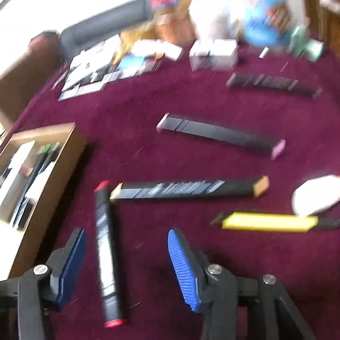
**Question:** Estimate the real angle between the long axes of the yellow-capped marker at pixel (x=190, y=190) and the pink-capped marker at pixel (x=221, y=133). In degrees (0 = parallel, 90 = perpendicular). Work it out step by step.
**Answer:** Ends: left (x=110, y=192); right (x=269, y=186)
Axis, right to left (right, down, forward): [-0.98, 0.07, 0.21]
Other ends: right (x=283, y=151); left (x=157, y=120)
Other axis, left to right: [0.85, 0.28, -0.44]
Result: 25°

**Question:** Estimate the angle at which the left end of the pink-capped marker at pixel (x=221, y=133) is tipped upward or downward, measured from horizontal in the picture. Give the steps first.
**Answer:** Ends: left (x=157, y=120); right (x=283, y=151)
Result: 14° up

